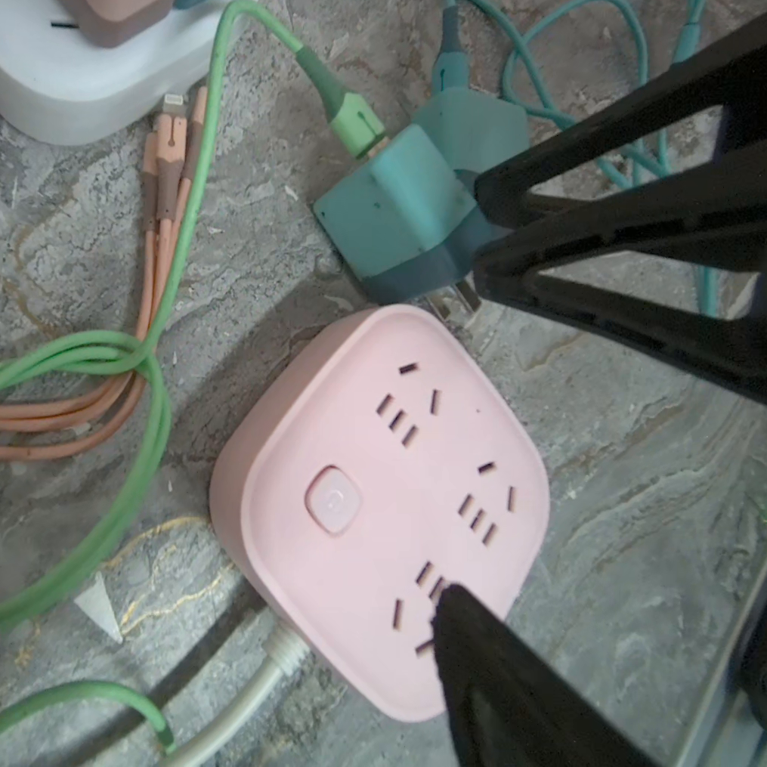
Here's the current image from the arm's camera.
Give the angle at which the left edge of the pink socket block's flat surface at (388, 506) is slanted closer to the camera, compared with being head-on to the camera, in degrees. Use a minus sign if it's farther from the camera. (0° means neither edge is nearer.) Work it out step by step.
Normal (right, down, forward): x=0.61, y=-0.04, z=-0.79
Result: 38
